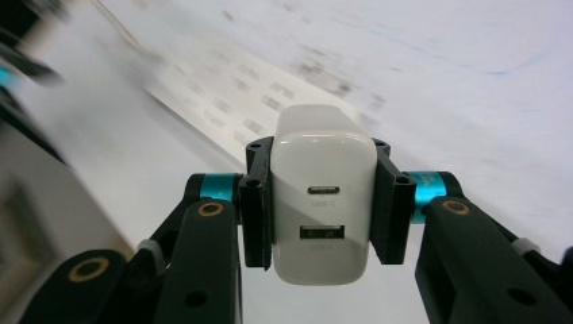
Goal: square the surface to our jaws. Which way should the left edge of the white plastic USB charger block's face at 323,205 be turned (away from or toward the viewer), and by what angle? Turn it 1 degree toward the viewer.
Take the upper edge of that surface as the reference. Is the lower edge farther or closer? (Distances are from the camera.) Farther.
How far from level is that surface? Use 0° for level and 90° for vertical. 39 degrees.
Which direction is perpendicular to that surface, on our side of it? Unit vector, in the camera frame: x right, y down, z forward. (-0.01, 0.29, -0.96)
